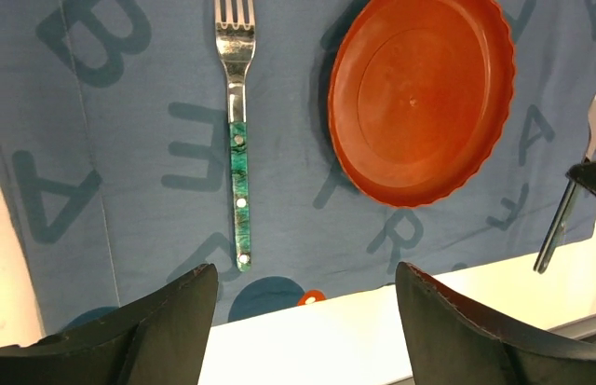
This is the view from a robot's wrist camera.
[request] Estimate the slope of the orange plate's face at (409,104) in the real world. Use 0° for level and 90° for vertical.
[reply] 1°.
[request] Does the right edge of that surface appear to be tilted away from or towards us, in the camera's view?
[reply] Away from us.
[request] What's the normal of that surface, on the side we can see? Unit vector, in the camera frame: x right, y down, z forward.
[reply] (0.34, 0.27, -0.90)
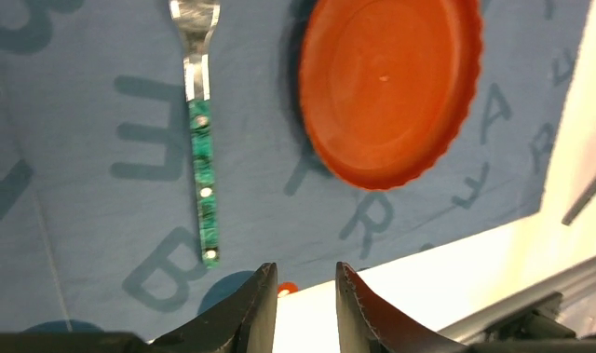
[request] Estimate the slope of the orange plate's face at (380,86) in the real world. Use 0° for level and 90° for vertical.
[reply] 1°.
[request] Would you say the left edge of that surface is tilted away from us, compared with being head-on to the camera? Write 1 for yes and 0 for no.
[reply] 0
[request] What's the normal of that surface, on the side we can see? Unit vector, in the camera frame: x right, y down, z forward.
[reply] (0.48, 0.26, -0.84)
